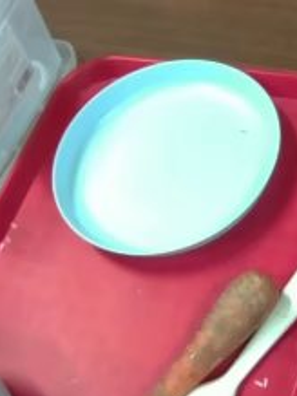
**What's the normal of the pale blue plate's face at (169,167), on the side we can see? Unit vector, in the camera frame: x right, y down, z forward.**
(-0.32, -0.53, -0.79)

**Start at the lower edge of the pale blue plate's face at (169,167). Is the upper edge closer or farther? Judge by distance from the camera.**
farther

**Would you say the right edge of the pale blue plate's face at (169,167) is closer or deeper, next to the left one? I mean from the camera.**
closer

